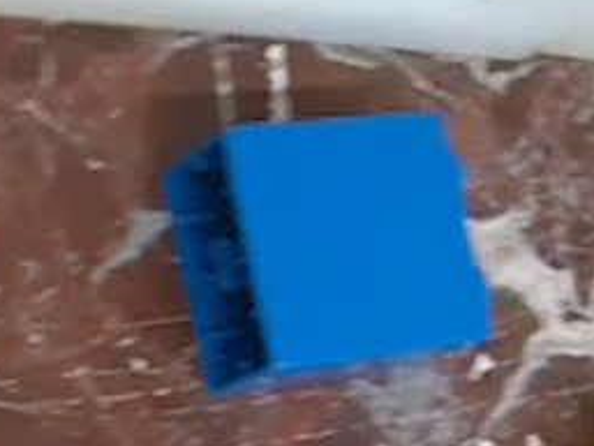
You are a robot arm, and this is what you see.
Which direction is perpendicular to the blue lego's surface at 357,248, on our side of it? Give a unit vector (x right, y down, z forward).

[0.59, -0.31, -0.75]

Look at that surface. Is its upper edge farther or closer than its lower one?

farther

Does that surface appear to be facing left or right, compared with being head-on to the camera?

right

